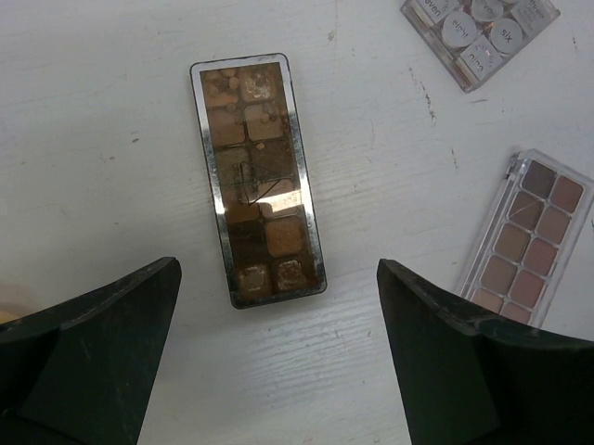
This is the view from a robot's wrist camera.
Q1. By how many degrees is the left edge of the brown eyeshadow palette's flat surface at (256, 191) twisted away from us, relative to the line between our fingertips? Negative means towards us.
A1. -8

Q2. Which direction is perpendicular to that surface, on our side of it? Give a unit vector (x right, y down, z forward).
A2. [0.15, 0.01, -0.99]

